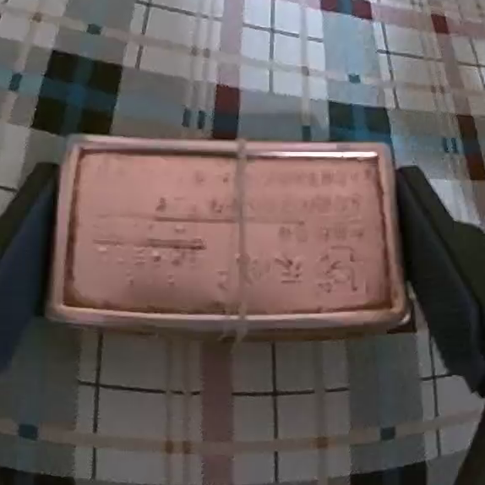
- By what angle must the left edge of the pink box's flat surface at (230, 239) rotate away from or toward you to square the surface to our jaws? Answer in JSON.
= {"turn": "away", "degrees": 2}
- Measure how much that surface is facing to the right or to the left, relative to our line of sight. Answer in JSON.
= {"direction": "right", "degrees": 3}
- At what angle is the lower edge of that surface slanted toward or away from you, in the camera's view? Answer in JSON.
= {"direction": "toward", "degrees": 14}
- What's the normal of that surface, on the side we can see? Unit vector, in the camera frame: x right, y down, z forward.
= [0.07, -0.23, -0.97]
